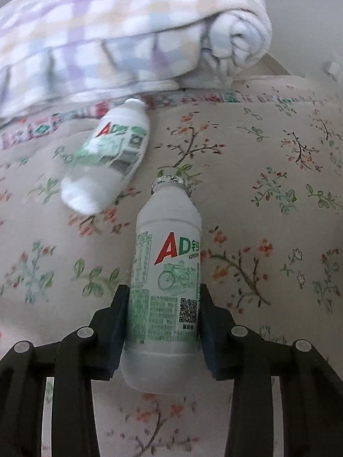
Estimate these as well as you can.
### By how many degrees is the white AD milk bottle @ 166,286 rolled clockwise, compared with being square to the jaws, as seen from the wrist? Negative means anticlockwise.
6

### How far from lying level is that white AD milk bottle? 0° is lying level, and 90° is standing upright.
3 degrees

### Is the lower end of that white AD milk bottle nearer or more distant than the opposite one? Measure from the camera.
nearer

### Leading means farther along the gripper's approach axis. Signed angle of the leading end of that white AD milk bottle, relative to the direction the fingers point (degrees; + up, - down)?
50

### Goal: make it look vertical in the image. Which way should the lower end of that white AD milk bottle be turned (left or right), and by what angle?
turn it 4 degrees right

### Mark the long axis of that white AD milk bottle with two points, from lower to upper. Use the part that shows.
158,393 and 173,178

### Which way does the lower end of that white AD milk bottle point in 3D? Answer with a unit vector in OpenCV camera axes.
x=-0.06, y=0.89, z=-0.46

